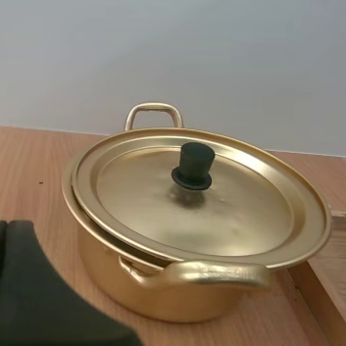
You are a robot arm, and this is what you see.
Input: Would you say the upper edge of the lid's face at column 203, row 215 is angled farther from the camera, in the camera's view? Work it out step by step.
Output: Normal (right, down, forward): x=0.18, y=-0.85, z=-0.50
Result: yes
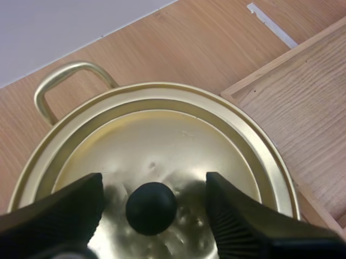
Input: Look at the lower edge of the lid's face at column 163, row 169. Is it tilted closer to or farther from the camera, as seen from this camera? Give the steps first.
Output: Normal (right, down, forward): x=-0.02, y=-0.37, z=-0.93
Result: closer to the camera
